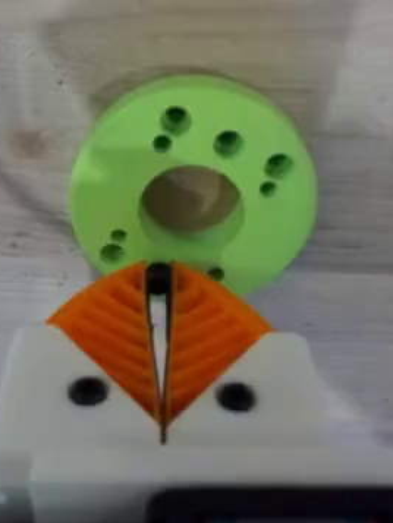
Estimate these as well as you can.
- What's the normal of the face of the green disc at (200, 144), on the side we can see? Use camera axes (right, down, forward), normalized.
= (0.01, 0.56, -0.83)
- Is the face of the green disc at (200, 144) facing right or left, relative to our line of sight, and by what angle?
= right by 1 deg
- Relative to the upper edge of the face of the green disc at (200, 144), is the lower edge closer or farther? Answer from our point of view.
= farther
